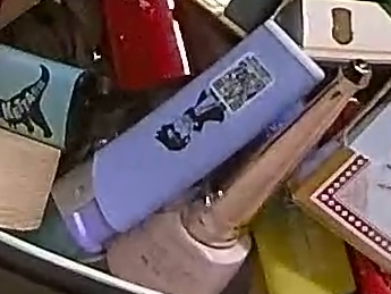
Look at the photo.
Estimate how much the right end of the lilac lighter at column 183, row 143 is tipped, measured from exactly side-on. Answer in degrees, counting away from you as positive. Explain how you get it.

Ends: right column 298, row 47; left column 62, row 229
Axis, left to right (right, down, forward): (0.75, -0.64, -0.18)
Result: -11

